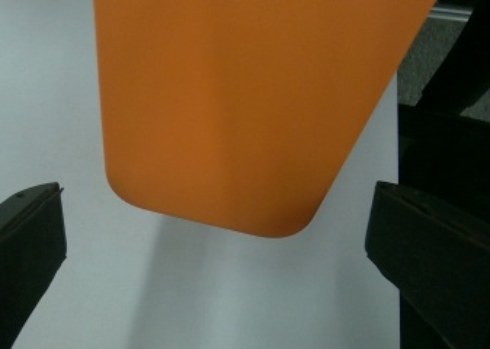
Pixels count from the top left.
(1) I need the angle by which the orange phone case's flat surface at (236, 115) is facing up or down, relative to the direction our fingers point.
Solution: down by 21°
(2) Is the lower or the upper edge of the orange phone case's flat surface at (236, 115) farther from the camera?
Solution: lower
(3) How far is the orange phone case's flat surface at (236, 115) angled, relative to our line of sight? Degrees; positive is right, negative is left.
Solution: -6
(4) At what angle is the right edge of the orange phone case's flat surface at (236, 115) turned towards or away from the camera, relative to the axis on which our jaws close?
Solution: towards by 13°
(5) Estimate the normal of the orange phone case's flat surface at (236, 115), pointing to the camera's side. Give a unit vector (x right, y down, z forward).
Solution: x=-0.07, y=0.61, z=-0.79
